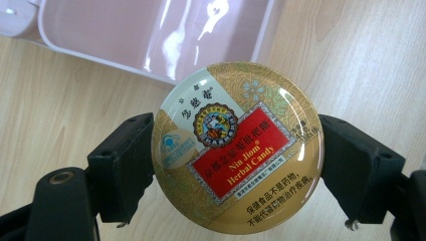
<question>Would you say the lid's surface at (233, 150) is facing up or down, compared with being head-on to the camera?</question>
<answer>Down.</answer>
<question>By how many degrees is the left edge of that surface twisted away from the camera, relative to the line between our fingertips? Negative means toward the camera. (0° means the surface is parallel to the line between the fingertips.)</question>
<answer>5</answer>
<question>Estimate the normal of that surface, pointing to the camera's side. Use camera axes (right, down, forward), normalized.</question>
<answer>x=-0.09, y=0.08, z=-0.99</answer>
